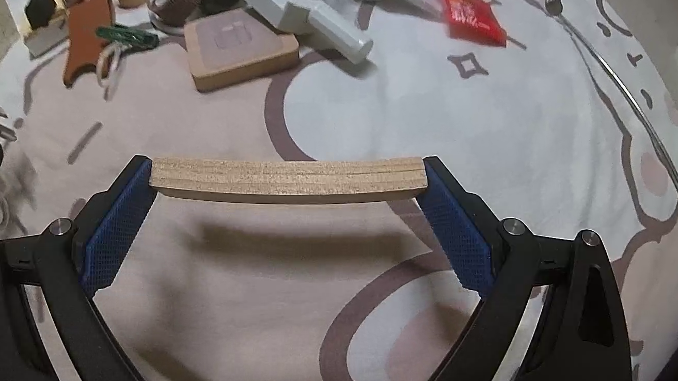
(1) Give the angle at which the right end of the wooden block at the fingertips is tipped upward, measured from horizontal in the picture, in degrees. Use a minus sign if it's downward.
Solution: 0
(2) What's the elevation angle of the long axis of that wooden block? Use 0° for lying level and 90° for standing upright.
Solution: 1 degree
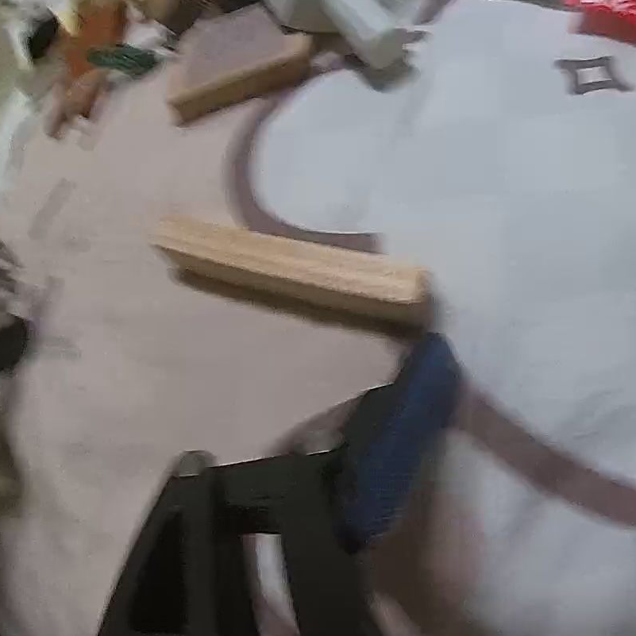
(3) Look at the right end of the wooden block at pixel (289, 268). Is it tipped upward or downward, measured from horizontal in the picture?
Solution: downward
